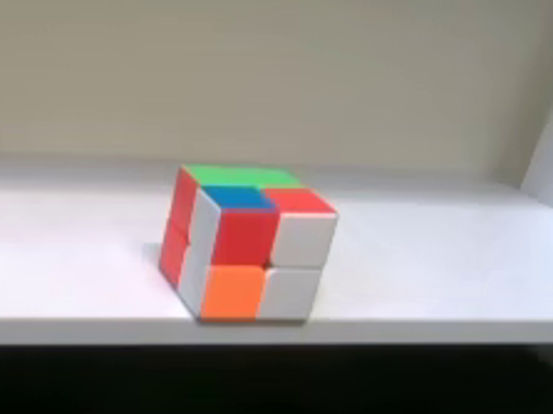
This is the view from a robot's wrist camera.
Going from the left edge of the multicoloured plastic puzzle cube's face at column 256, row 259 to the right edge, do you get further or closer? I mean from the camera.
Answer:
further
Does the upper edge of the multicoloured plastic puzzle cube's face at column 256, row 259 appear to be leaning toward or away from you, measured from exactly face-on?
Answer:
toward
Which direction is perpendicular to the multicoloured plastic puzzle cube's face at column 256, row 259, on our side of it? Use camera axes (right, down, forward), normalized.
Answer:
x=0.38, y=0.35, z=-0.86
